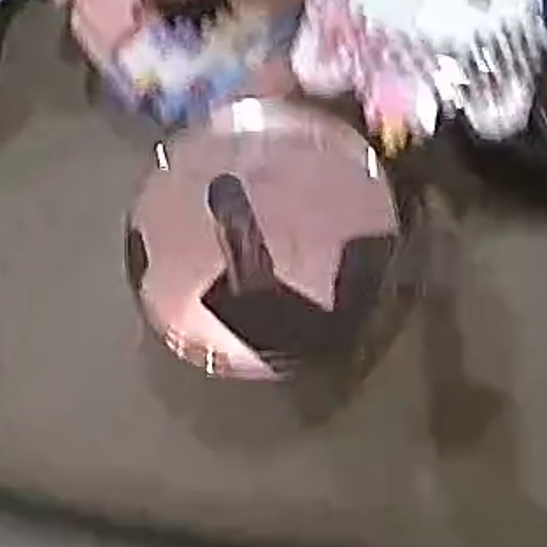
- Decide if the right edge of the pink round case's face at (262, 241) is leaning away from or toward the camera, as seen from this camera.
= Toward.
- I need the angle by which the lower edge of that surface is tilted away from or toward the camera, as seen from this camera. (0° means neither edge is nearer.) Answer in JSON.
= {"direction": "none", "degrees": 0}
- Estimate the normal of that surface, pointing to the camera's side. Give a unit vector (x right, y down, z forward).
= x=-0.23, y=0.02, z=-0.97
